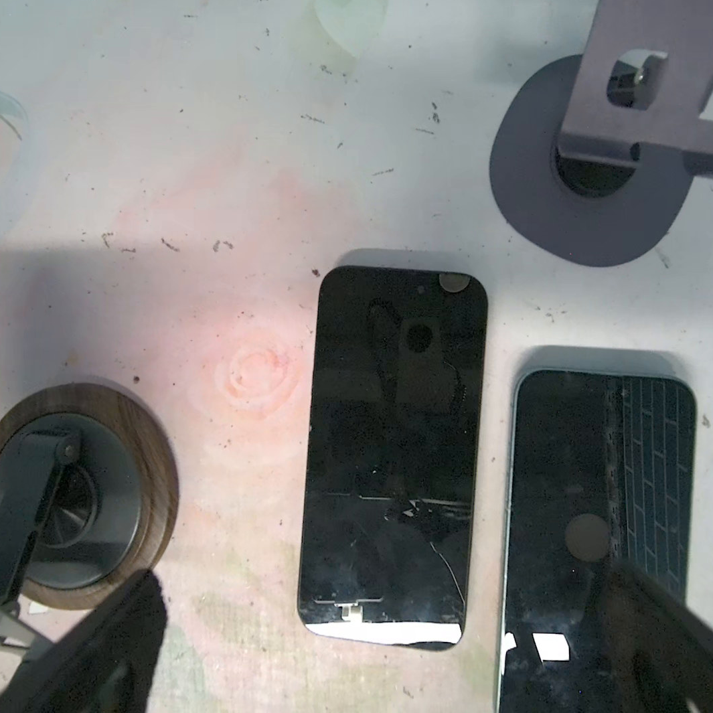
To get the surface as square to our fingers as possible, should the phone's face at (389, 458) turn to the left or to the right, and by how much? Turn it right by 5°.
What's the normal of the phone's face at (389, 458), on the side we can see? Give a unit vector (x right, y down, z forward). (-0.11, 0.04, -0.99)
